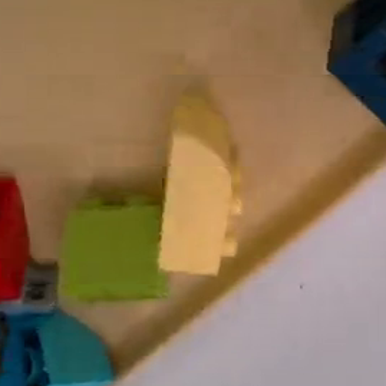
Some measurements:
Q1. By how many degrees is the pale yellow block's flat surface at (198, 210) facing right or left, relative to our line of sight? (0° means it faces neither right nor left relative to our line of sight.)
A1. 0 deg.

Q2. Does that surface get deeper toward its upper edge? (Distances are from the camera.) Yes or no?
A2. No.

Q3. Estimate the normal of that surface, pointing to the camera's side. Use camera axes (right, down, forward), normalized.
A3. [-0.02, 0.51, -0.86]

